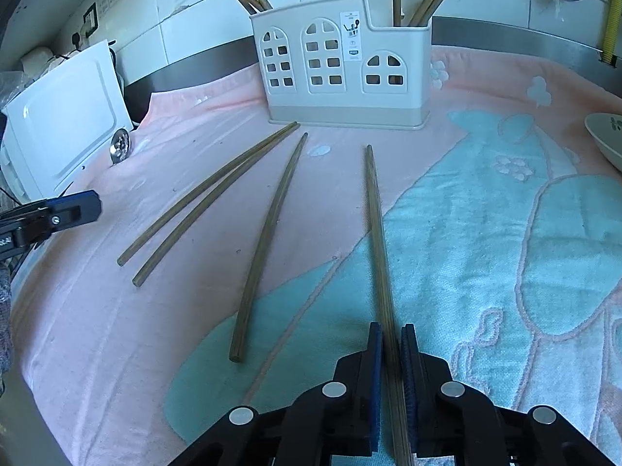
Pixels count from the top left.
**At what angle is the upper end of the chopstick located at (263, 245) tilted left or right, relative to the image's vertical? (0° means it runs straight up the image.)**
17 degrees right.

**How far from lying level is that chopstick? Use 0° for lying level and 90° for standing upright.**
1 degree.

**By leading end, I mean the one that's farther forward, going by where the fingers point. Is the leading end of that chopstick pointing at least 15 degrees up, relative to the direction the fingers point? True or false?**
True.

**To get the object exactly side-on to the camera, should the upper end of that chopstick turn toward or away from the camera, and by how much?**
Turn it 49 degrees toward the camera.

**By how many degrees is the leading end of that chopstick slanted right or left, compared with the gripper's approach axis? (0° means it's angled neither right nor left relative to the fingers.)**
3 degrees left.

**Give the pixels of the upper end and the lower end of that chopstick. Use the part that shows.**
(306, 132) and (233, 361)

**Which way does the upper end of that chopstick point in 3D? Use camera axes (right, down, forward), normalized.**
[0.13, -0.69, 0.71]

